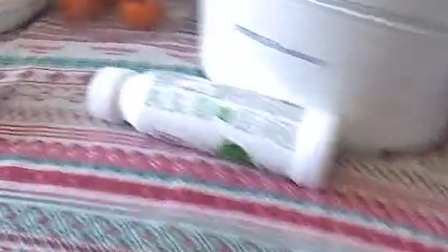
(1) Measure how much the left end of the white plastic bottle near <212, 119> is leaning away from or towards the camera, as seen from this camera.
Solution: 18° away.
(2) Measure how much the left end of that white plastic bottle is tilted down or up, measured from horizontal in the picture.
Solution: 16° up.
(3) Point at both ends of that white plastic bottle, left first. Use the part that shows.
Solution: <87, 89> and <334, 160>
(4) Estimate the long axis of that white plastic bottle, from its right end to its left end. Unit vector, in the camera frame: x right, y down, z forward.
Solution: (-0.92, -0.29, 0.26)
